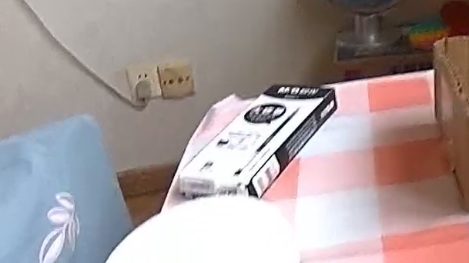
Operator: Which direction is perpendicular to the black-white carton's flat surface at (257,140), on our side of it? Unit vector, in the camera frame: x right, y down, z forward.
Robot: (-0.20, -0.87, -0.45)
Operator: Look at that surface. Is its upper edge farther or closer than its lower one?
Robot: farther
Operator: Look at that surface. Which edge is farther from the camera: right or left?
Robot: left
